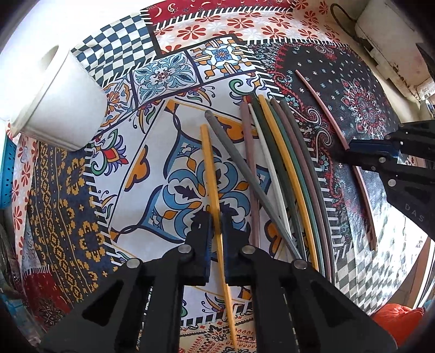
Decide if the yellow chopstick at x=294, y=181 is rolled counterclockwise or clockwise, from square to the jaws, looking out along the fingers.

Counterclockwise.

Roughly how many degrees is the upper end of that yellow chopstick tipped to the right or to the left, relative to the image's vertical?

To the left by 18 degrees.

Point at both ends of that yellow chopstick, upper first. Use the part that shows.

x=258, y=95 and x=316, y=271

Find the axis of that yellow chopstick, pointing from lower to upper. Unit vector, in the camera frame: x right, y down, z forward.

(-0.32, -0.94, 0.11)

